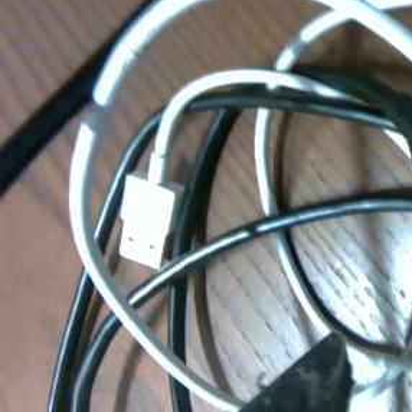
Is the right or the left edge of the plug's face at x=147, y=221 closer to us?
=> Right
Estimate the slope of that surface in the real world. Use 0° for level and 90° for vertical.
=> 13°
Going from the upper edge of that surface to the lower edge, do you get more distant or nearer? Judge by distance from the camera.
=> More distant
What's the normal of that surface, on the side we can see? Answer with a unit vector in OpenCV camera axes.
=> x=-0.63, y=0.22, z=-0.74
